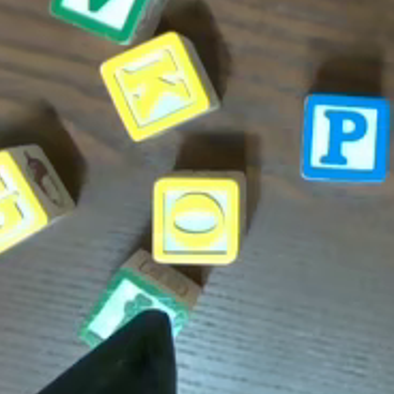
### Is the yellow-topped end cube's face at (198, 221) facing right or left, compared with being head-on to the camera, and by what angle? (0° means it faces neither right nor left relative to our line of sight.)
8° left

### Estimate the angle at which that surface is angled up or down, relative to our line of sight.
9° down

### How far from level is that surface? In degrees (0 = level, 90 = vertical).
0°

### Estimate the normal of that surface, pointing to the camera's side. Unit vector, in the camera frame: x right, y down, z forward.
(-0.15, 0.12, -0.98)

